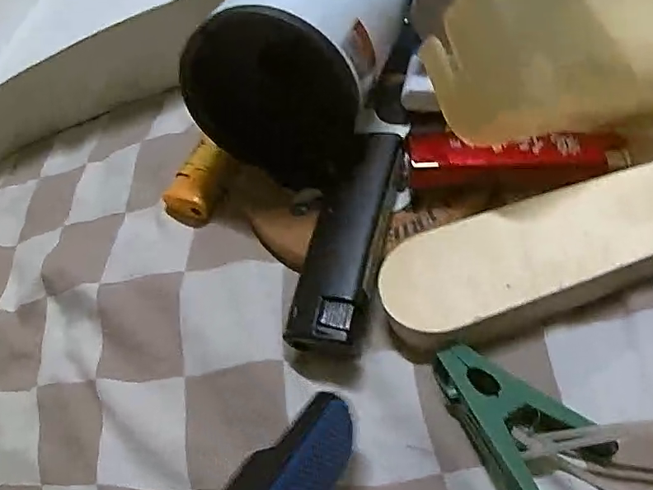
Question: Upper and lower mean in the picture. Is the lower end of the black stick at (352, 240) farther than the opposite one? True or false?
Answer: False.

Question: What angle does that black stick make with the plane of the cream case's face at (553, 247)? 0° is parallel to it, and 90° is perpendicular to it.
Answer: 2°.

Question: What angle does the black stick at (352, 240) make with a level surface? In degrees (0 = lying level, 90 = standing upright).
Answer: 4°.

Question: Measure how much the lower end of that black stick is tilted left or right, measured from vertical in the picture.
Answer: 21° left.

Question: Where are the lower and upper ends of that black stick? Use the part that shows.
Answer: (312, 354) and (399, 128)

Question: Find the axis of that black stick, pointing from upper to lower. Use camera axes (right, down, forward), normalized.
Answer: x=-0.35, y=0.82, z=-0.45

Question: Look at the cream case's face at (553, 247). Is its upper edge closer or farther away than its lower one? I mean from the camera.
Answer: Farther away.

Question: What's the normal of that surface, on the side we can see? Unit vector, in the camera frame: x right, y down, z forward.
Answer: x=-0.29, y=-0.52, z=-0.81

